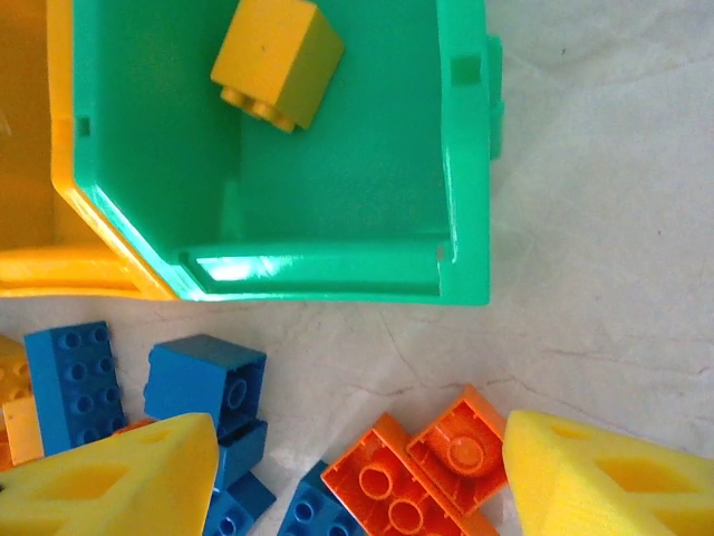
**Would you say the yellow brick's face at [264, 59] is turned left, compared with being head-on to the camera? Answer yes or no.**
Yes.

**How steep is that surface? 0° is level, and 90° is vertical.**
2 degrees.

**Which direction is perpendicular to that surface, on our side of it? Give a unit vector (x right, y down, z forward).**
x=-0.29, y=0.02, z=-0.96

